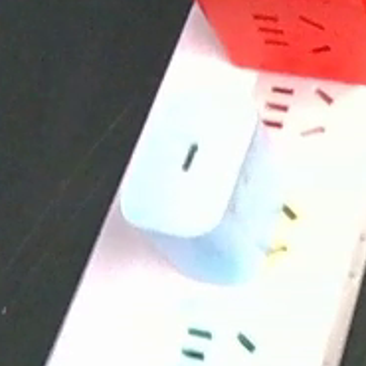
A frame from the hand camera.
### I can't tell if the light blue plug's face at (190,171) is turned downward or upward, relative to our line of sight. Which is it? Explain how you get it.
Normal (right, down, forward): (-0.29, -0.42, -0.86)
Result: up

